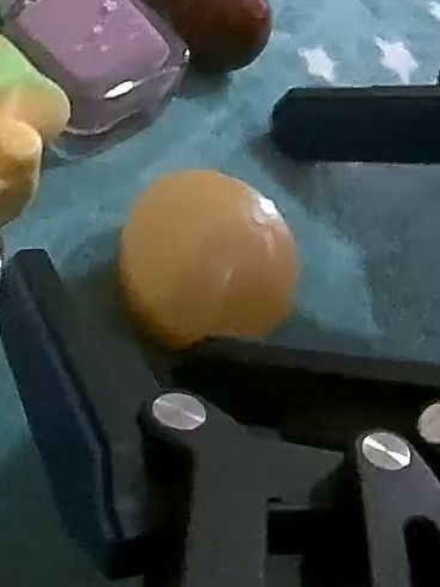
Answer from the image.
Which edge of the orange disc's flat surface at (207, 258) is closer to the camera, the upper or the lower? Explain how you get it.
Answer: Normal (right, down, forward): [0.44, -0.40, -0.81]
Result: The lower edge.
